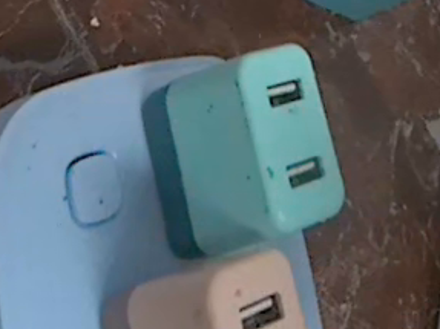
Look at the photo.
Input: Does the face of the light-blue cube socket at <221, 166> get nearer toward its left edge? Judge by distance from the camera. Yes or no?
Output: no
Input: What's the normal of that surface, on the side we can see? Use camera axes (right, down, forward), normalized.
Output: [-0.72, 0.24, -0.65]
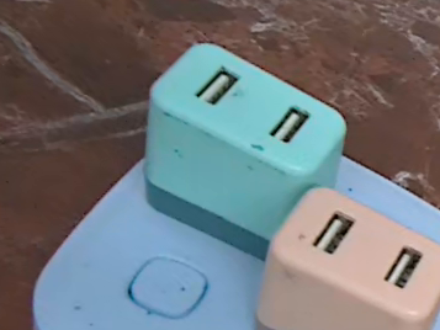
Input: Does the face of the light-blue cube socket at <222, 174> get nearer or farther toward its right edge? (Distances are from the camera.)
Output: nearer
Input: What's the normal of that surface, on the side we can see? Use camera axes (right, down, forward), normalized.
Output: [-0.52, 0.62, -0.58]
